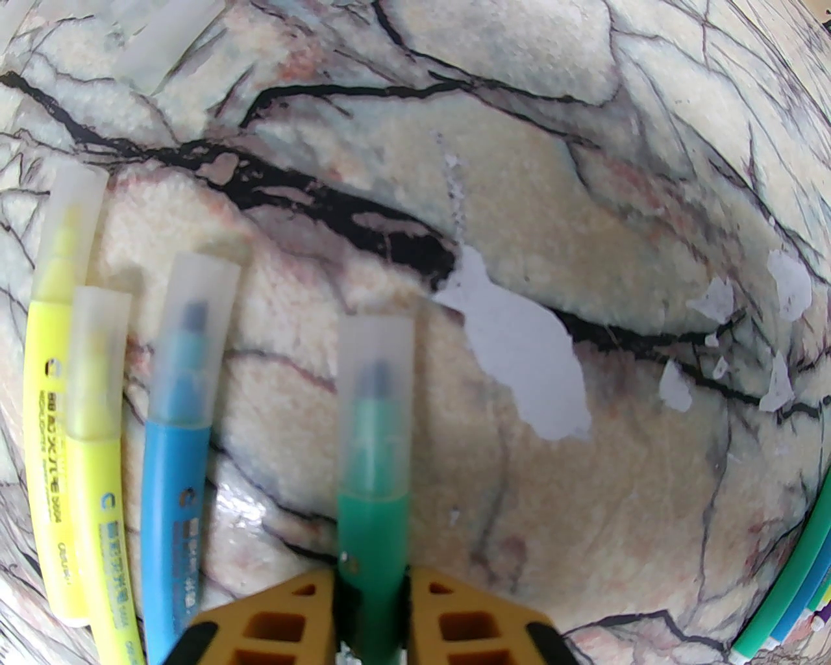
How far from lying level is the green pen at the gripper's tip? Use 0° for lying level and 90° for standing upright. 6°
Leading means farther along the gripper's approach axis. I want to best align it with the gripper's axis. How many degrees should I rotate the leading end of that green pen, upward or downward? turn it down by 57°
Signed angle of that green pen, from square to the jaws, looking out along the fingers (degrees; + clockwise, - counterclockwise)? 1
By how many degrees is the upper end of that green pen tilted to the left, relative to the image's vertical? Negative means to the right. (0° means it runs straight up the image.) -1
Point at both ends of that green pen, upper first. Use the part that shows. x=376, y=315 and x=372, y=664
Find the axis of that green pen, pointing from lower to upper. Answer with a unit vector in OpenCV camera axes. (0.00, -0.99, 0.11)
